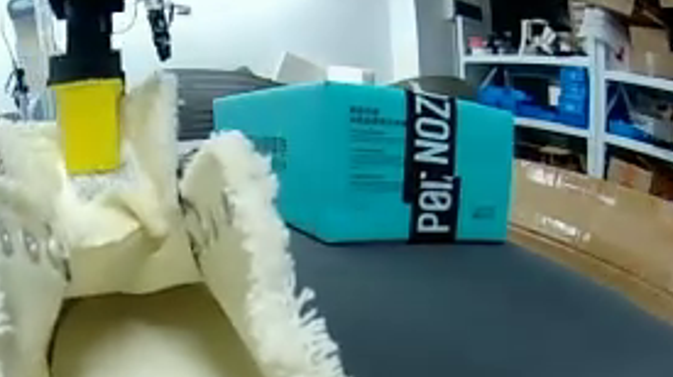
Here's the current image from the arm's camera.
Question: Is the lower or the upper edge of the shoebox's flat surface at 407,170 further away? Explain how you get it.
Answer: Normal (right, down, forward): [0.47, 0.14, -0.87]
Result: the lower edge

